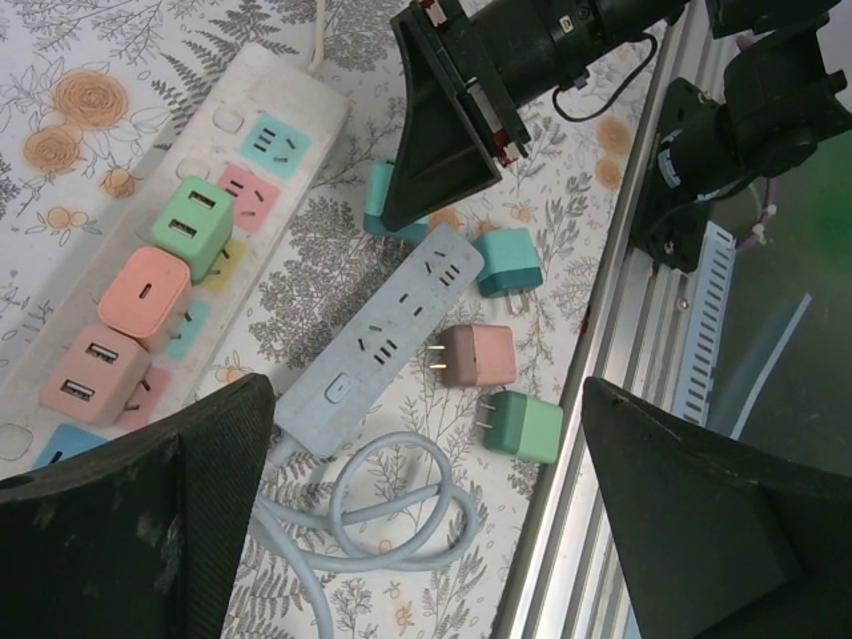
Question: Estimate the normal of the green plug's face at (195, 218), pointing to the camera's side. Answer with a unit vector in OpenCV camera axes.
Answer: x=0.37, y=-0.22, z=-0.90

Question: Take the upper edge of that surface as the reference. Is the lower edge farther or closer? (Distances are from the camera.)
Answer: closer

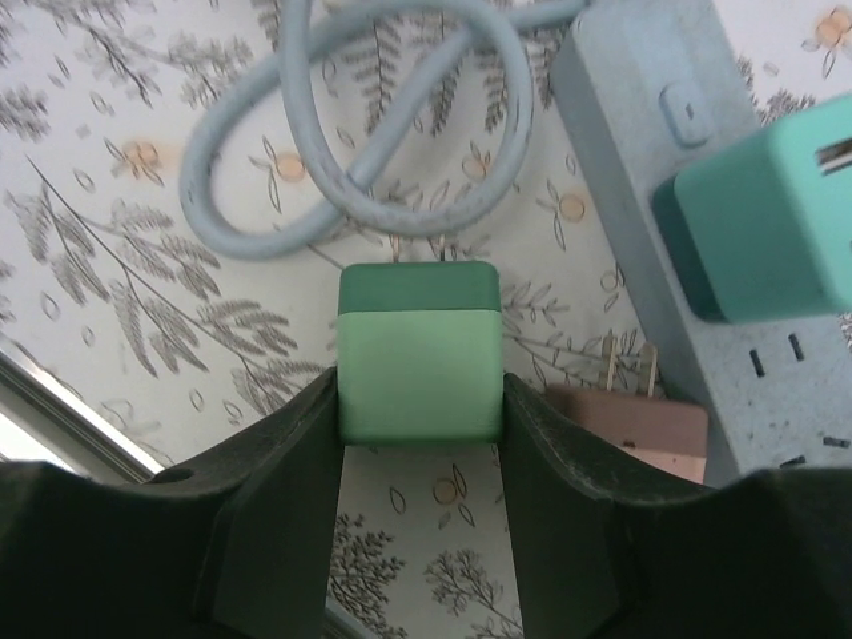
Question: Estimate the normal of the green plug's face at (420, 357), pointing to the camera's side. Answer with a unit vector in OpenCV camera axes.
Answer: x=-0.01, y=-0.12, z=-0.99

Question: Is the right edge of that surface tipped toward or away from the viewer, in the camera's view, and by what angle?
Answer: toward the viewer by 1°

